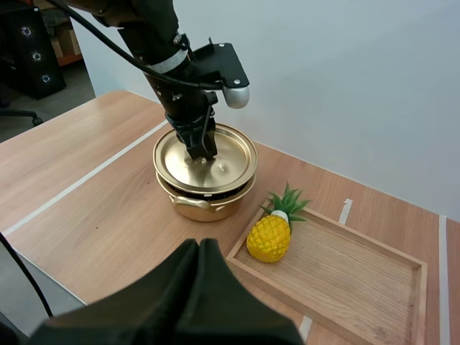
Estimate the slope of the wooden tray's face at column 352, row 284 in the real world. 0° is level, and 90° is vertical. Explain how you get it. Normal (right, down, forward): x=0.07, y=-0.73, z=-0.68
Up: x=0.07, y=-0.74, z=-0.67
Result: 1°
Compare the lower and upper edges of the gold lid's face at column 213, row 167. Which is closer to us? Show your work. Normal (right, down, forward): x=0.13, y=-0.70, z=-0.70
Result: Lower
